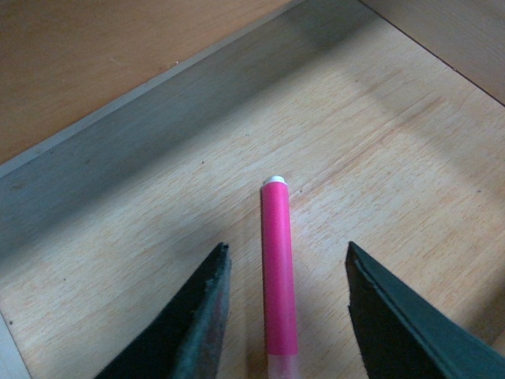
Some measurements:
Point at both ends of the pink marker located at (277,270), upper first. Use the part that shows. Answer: (274,176) and (282,378)
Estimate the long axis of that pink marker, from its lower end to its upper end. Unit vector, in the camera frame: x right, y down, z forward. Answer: x=-0.01, y=-0.92, z=0.39
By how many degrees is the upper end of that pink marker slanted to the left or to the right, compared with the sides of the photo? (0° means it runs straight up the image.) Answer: 2 degrees to the left.
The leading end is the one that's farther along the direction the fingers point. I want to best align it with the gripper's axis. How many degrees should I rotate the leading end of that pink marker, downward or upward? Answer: Turn it 38 degrees downward.
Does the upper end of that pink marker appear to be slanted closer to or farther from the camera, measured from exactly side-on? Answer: Farther from the camera.
